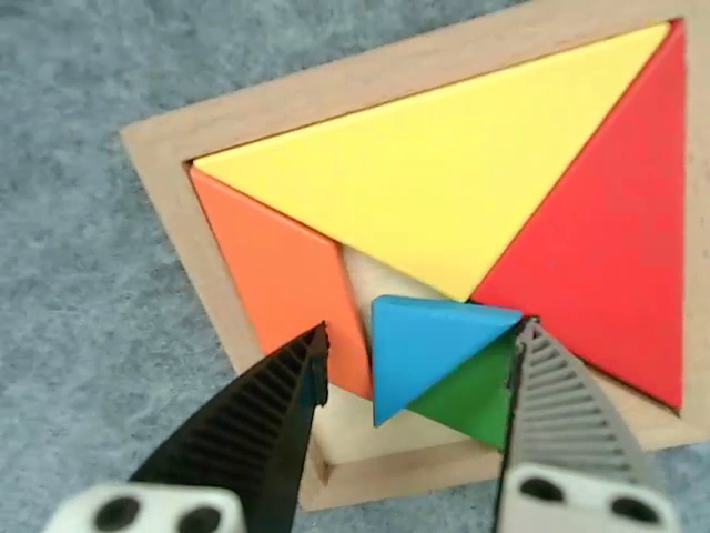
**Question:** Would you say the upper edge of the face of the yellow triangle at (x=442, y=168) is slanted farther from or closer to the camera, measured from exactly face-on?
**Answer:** Closer to the camera

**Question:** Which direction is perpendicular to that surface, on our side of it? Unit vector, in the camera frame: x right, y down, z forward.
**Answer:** (-0.04, 0.45, -0.89)

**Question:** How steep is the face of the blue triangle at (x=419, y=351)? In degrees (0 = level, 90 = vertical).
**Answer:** 11°

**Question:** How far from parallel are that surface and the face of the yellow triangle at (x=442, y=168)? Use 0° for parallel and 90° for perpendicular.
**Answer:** 10°

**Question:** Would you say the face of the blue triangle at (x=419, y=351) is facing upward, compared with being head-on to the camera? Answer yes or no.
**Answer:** No

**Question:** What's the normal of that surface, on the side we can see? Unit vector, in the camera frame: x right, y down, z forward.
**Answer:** (-0.19, 0.37, -0.91)

